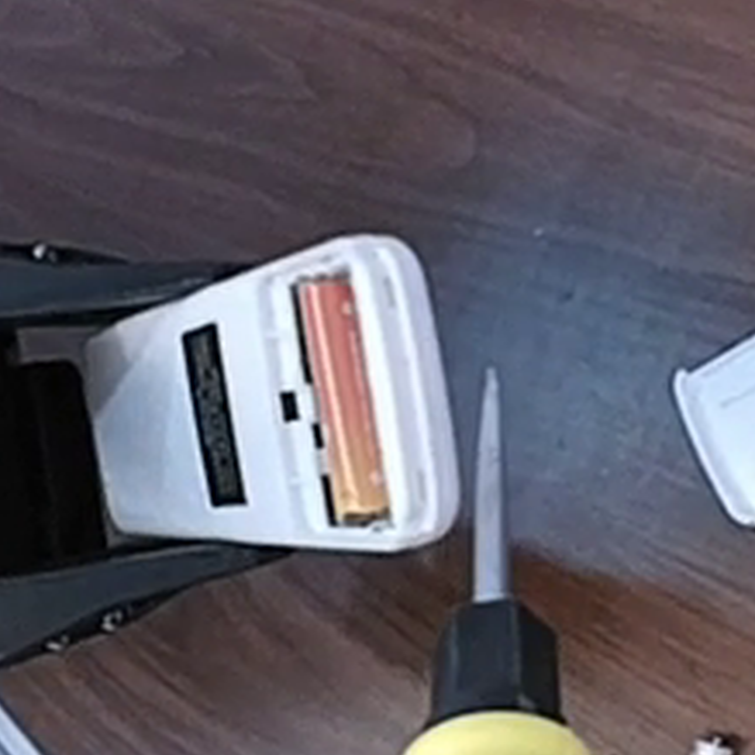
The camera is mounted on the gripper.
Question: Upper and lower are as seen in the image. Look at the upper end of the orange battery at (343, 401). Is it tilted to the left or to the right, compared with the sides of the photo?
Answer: Left

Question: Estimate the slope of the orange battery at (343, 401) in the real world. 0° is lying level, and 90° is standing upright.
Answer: 25°

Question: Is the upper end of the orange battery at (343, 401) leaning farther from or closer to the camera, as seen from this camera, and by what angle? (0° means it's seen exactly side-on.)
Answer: Closer by 1°

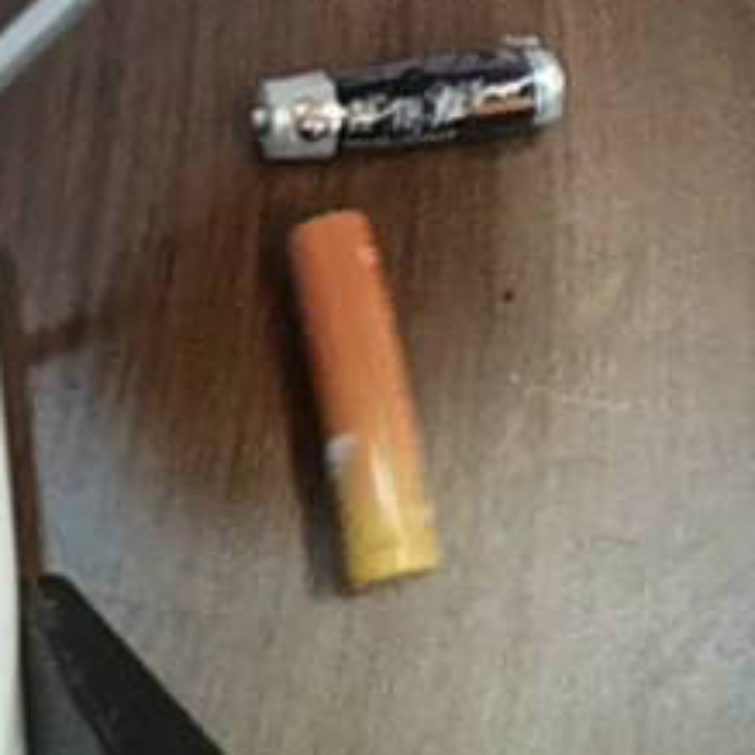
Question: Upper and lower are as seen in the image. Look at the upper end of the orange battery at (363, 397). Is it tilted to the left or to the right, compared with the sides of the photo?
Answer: Left

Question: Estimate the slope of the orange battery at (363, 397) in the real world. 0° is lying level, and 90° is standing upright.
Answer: 0°

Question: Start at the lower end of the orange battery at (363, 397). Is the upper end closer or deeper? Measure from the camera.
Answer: Deeper

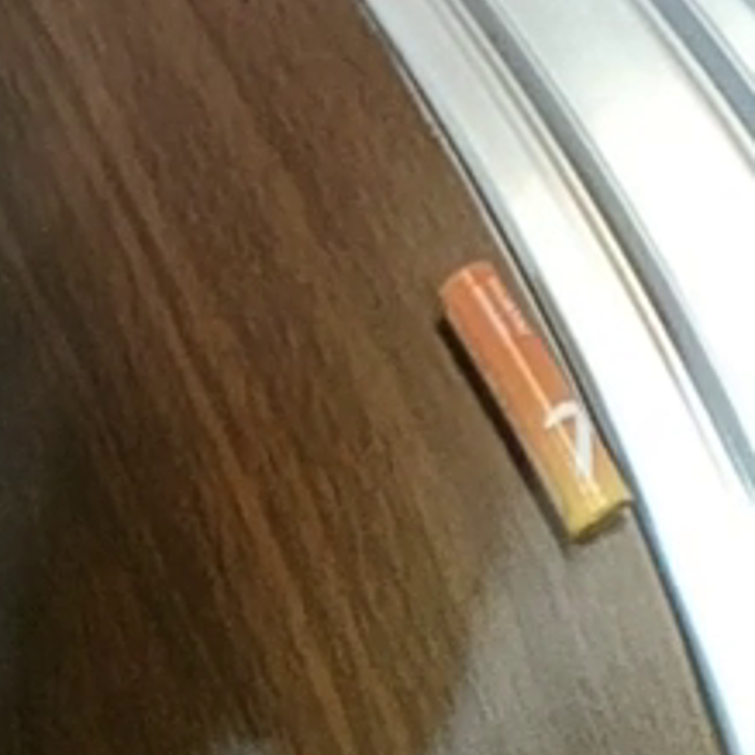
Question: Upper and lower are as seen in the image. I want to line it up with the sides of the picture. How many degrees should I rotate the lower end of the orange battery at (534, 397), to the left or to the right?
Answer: Turn it left by 29°

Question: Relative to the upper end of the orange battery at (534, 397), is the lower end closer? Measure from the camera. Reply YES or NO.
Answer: YES

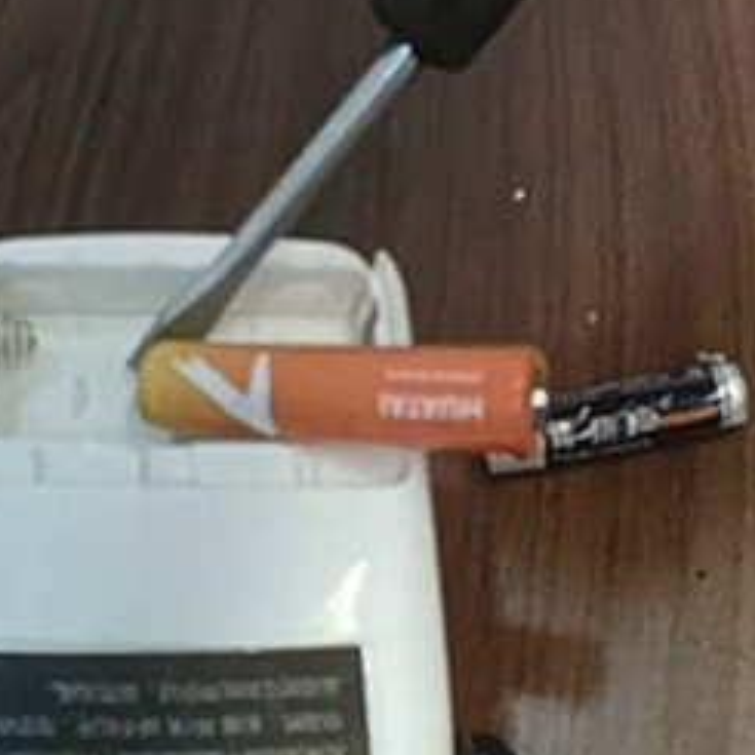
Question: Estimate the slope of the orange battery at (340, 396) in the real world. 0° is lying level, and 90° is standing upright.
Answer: 5°

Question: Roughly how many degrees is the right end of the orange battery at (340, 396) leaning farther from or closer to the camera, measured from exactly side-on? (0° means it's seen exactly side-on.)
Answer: Closer by 20°

